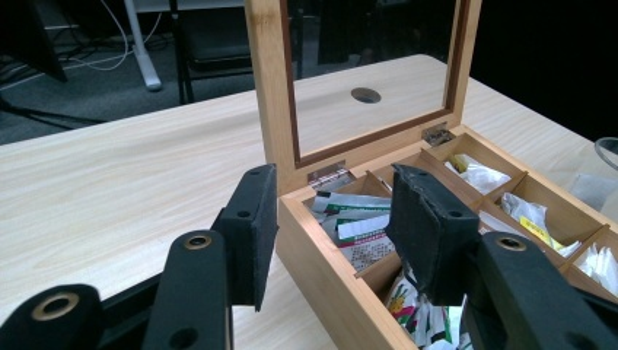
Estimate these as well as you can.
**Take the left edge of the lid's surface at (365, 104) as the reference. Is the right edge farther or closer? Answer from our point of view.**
Farther.

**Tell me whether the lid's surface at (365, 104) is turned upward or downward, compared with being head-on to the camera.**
Downward.

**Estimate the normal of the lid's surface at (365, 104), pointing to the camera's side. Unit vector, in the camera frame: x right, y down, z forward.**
(0.56, 0.35, -0.75)

